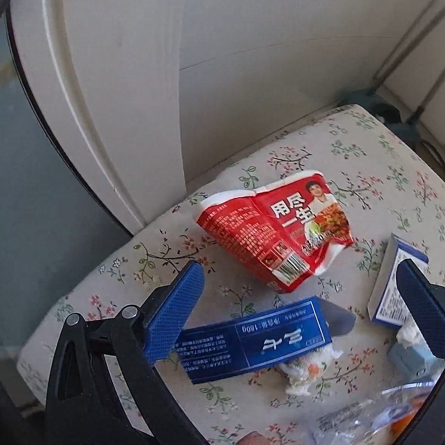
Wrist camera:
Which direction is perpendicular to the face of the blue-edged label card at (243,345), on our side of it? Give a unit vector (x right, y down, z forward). (0.09, -0.34, -0.94)
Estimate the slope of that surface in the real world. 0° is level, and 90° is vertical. 5 deg
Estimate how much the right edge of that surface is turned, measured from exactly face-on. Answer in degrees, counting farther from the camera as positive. 9
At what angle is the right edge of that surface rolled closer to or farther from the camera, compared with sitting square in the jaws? 22 deg farther
